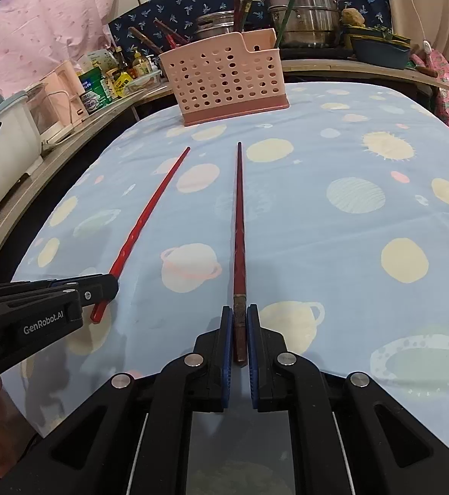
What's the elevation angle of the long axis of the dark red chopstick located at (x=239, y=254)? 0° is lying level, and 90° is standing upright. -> 2°
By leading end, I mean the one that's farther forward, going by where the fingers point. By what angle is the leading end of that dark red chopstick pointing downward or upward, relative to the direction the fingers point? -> upward by 36°
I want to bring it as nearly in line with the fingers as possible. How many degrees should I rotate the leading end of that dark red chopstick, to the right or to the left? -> turn it to the right by 1°
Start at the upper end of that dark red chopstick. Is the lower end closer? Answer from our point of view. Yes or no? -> yes
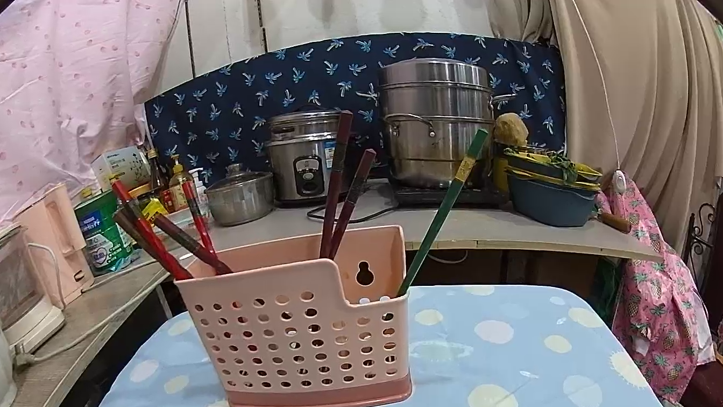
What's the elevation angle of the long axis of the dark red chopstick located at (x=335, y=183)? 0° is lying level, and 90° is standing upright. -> 71°
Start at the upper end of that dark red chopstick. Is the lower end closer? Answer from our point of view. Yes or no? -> no
